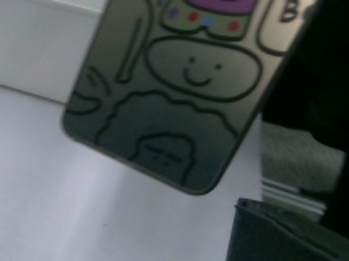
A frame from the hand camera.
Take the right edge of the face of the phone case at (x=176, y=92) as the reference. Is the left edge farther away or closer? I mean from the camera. Farther away.
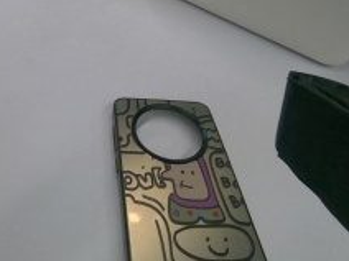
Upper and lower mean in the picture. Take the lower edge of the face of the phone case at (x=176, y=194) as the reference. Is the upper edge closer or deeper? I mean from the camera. Deeper.
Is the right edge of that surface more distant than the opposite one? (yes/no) Yes.
